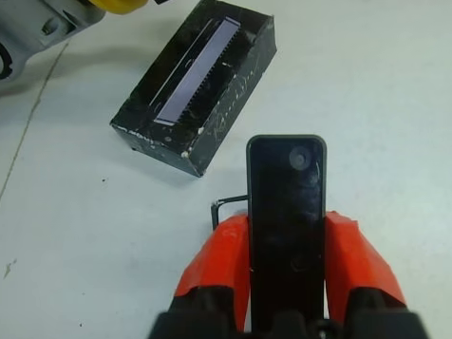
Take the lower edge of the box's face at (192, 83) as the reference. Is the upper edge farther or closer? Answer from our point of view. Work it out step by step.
Normal (right, down, forward): x=-0.22, y=-0.50, z=-0.83
Result: farther

